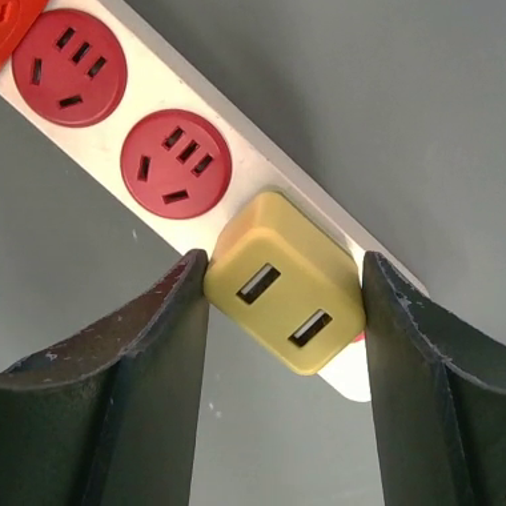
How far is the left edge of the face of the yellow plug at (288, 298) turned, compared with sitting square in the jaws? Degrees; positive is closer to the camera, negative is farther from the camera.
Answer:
1
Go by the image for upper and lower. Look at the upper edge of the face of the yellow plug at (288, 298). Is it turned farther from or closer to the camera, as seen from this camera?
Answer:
Closer
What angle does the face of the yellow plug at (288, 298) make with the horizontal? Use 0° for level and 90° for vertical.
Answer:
3 degrees
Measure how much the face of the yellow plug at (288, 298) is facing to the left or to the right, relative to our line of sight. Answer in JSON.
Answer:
{"direction": "none", "degrees": 0}
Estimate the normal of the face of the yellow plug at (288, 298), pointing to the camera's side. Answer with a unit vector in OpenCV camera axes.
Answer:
[-0.06, 0.35, -0.93]
